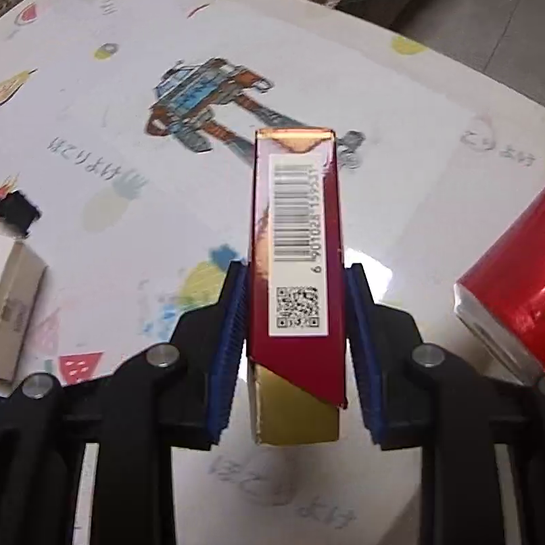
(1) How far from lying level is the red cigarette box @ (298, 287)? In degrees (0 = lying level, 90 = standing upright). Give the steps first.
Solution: Ends: lower (295, 445); upper (300, 128)
Axis, upper to lower (right, down, forward): x=-0.03, y=0.99, z=-0.12
Up: x=-0.06, y=-0.36, z=-0.93
Result: 14 deg
